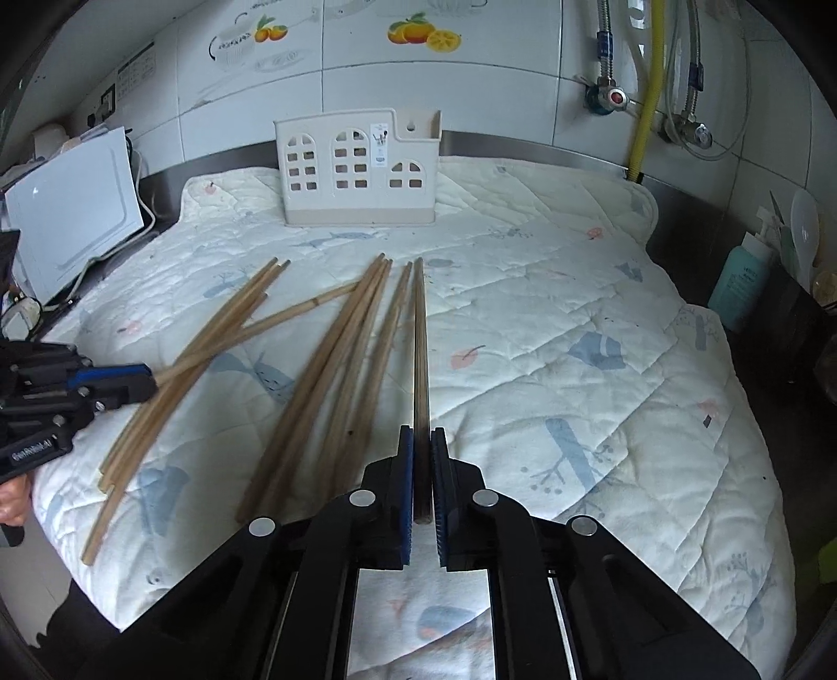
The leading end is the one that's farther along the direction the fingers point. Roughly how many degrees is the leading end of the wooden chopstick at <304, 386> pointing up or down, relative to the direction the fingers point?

Up by 28°.

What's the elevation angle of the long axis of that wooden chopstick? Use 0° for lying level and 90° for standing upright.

0°.

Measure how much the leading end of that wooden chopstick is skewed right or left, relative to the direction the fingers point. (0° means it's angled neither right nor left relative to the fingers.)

Right by 11°.

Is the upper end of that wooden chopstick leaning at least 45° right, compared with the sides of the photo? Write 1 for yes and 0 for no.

0

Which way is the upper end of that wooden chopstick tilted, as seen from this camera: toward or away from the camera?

Away.

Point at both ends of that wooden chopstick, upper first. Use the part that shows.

<382, 253> and <240, 523>

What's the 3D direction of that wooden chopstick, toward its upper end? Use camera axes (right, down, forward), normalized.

x=0.17, y=-0.64, z=0.75

